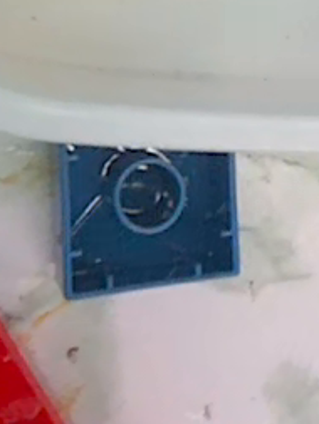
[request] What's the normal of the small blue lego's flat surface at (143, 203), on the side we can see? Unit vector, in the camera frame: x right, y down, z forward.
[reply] [0.14, 0.07, -0.99]
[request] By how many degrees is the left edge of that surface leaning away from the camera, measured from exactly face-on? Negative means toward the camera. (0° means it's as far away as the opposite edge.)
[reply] -7
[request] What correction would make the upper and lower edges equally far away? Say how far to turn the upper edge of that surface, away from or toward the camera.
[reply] Turn it away from the camera by 4°
